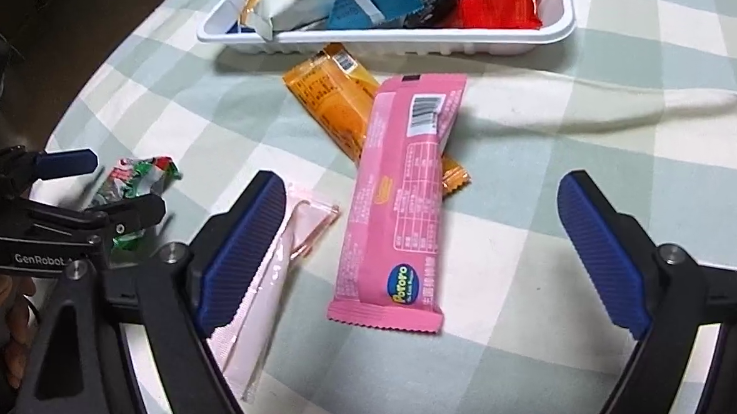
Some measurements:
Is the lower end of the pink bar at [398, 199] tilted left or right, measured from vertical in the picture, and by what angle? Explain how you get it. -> Ends: lower [383, 330]; upper [413, 67]
Result: 7° left
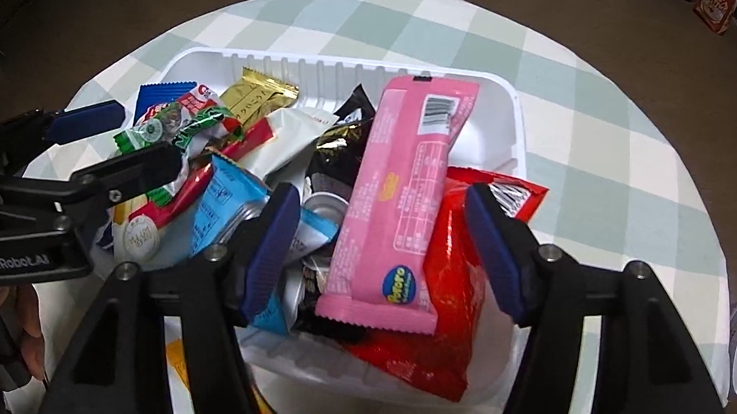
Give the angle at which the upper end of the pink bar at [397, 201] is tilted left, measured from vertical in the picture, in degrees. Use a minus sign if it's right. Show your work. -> Ends: upper [426, 69]; lower [364, 330]
Result: -14
